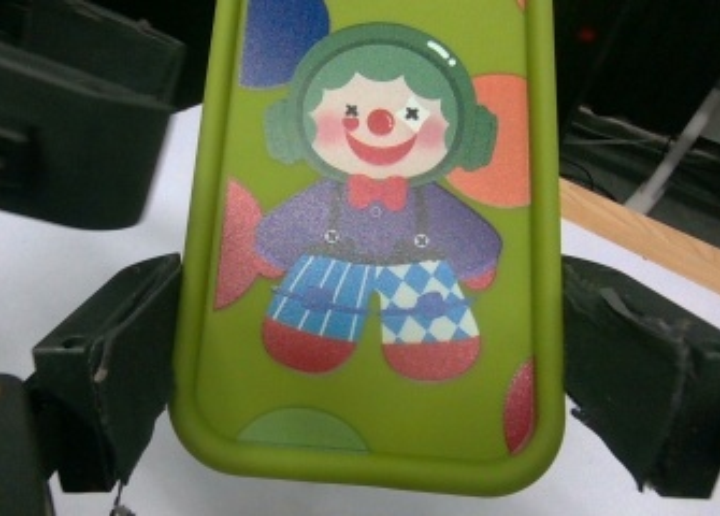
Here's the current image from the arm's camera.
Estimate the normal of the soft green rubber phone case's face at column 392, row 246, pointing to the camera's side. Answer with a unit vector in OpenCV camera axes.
[0.05, -0.16, -0.99]
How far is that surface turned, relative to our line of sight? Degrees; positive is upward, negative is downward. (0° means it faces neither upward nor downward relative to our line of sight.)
11
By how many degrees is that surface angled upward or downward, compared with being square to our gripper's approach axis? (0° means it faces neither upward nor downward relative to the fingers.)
27 deg upward
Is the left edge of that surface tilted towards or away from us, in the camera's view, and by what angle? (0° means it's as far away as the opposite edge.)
7 deg towards us
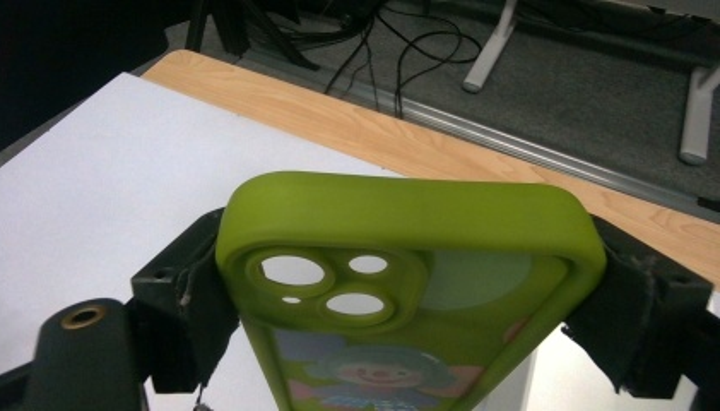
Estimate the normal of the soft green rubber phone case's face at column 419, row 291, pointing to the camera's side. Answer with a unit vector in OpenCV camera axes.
[-0.02, 0.71, -0.70]
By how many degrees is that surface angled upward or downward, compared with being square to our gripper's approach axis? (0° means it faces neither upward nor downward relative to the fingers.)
27 deg downward
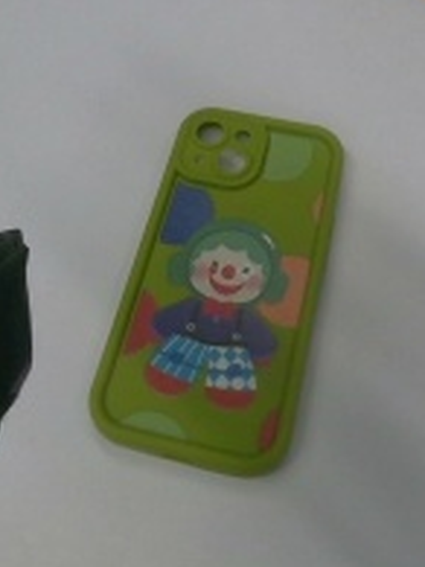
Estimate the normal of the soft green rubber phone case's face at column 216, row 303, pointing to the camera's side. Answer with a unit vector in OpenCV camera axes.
[-0.07, -0.38, -0.92]
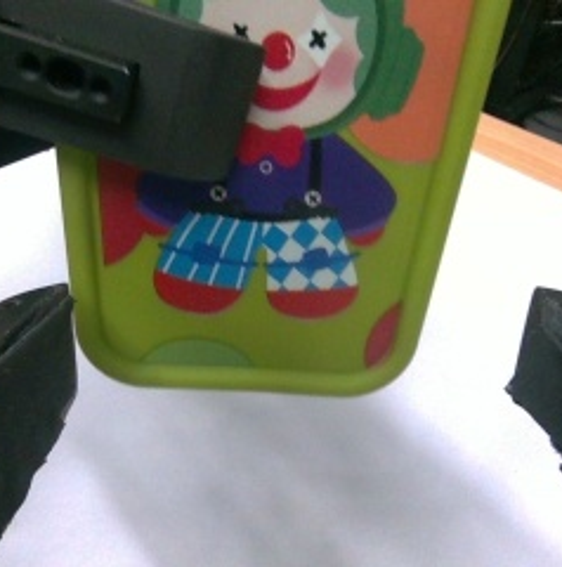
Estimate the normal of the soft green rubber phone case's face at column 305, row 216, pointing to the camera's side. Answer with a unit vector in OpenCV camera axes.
[0.04, 0.46, -0.89]
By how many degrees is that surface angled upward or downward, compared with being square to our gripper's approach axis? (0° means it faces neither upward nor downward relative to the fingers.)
9 deg downward
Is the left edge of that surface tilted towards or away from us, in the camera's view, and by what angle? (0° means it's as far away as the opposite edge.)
5 deg towards us
